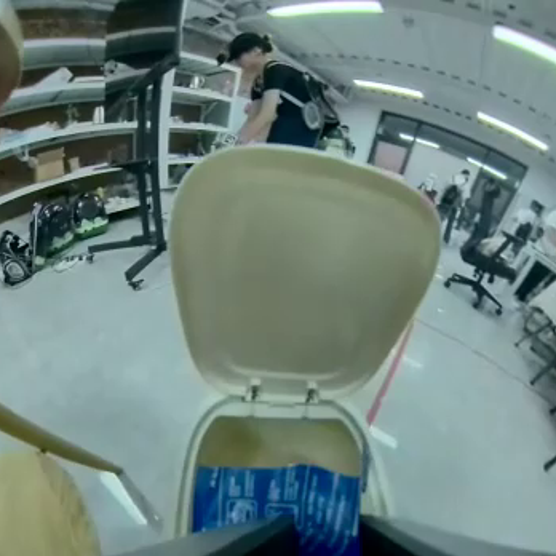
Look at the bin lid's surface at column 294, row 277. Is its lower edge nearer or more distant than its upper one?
More distant
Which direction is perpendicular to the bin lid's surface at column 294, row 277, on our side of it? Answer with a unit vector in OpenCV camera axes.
[-0.03, 0.53, -0.85]
